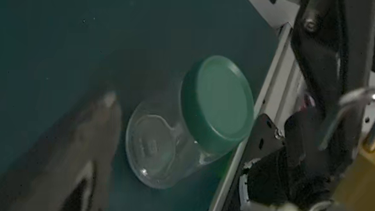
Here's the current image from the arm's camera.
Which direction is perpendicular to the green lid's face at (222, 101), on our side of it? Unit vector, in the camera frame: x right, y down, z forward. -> x=0.65, y=-0.34, z=-0.68
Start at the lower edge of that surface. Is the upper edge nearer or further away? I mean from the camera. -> further away
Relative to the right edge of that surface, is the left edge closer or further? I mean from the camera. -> closer
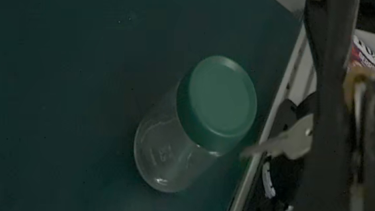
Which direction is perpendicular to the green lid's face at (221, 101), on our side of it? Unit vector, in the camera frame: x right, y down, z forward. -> x=0.49, y=-0.40, z=-0.77
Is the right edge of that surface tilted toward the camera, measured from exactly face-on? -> nope
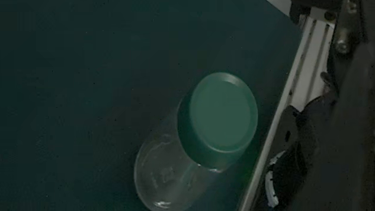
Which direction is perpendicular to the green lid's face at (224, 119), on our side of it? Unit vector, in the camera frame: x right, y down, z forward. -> x=0.45, y=-0.43, z=-0.78
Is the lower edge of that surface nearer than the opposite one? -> yep
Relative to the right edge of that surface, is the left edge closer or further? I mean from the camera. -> closer
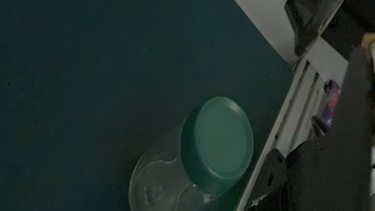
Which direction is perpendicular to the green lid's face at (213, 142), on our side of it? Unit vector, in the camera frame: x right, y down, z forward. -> x=0.57, y=-0.40, z=-0.72
